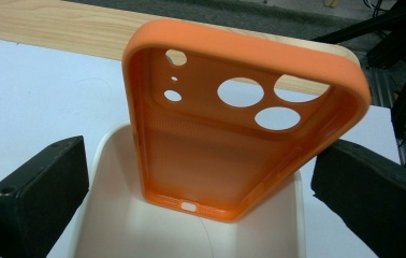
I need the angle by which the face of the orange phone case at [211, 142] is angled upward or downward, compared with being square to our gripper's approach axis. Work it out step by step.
Normal (right, down, forward): [-0.15, 0.78, -0.61]
Fingers: [-0.11, -0.31, 0.95]
Result: 35° downward
